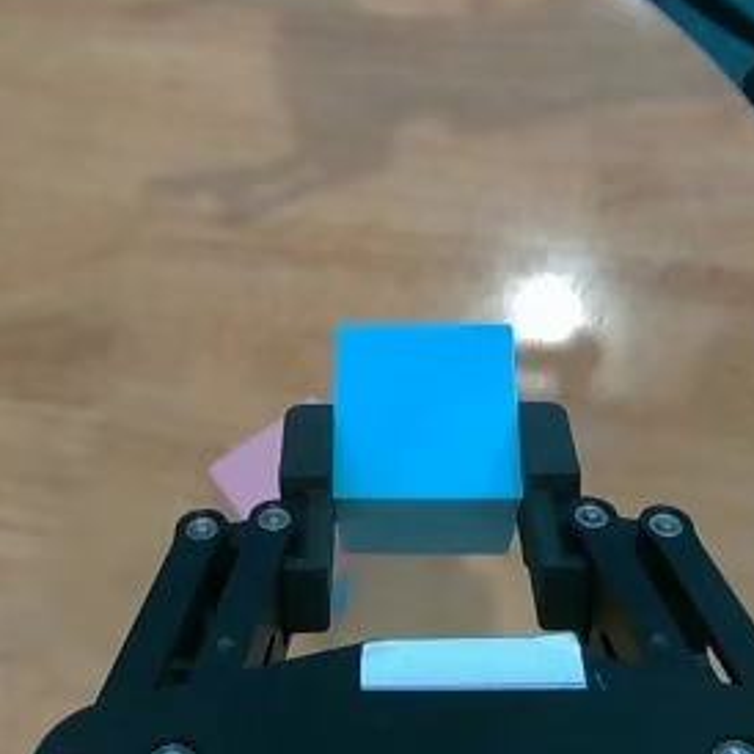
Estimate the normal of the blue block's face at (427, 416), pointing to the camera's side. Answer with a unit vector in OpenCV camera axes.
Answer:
(-0.03, -0.45, -0.89)
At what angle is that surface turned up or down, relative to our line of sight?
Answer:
up by 25 degrees
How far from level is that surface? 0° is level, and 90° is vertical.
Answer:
4 degrees
